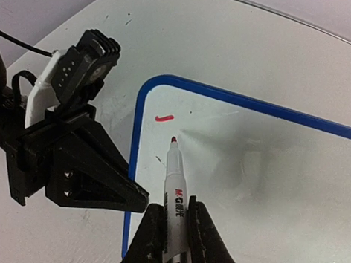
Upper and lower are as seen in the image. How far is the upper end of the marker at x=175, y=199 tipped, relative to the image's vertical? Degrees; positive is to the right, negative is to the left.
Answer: -2
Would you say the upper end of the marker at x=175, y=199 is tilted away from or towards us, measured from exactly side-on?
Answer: away
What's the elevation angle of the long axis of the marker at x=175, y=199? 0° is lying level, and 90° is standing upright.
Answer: 32 degrees
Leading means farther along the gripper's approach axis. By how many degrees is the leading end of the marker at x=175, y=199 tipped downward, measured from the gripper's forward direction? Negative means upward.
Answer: 9
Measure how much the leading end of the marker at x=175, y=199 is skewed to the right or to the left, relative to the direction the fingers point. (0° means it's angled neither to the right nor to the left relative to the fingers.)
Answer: 1 degree left
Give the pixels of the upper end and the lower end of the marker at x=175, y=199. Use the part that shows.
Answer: x=172, y=137 and x=177, y=262
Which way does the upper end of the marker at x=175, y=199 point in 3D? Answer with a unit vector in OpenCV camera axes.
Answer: (-0.03, -0.46, 0.89)
